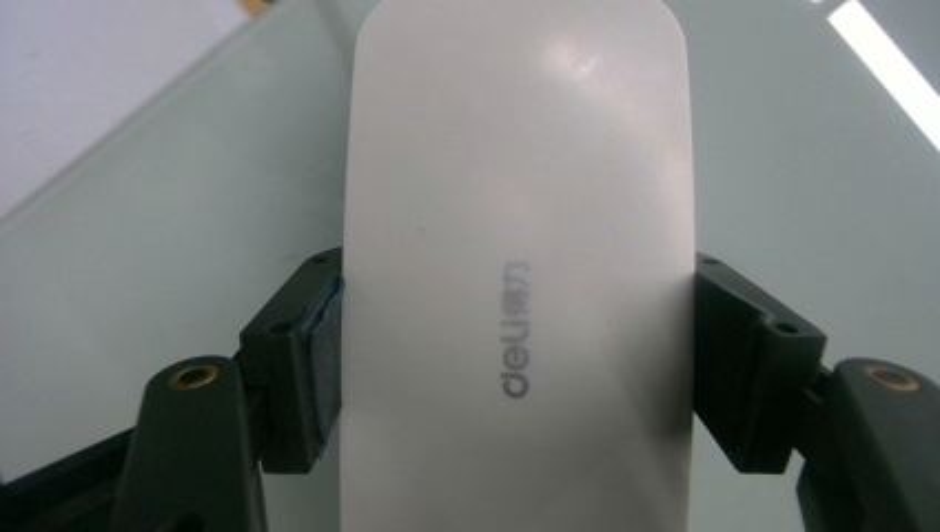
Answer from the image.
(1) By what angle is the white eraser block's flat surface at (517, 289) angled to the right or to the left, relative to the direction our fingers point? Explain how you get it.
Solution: Normal (right, down, forward): (-0.01, -0.08, -1.00)
Fingers: (-0.01, -0.31, 0.95)
Result: Left by 1°.
